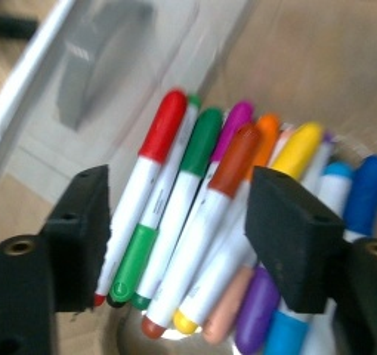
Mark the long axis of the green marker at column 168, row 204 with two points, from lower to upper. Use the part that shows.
column 110, row 297 and column 224, row 113
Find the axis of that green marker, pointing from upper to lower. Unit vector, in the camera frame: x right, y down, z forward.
(-0.51, 0.84, -0.20)
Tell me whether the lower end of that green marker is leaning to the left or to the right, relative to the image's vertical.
left
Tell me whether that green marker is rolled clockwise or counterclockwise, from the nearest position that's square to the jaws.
CW
